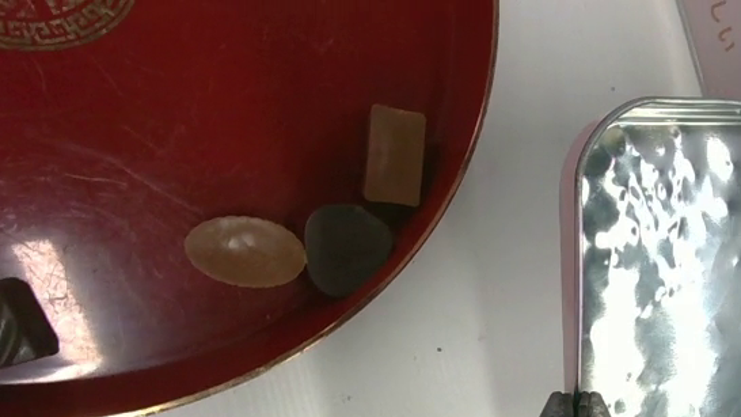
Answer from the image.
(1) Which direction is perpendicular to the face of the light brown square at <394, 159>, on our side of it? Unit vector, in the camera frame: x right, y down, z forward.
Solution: [0.19, -0.04, -0.98]
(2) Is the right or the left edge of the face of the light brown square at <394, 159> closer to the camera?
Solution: Left.
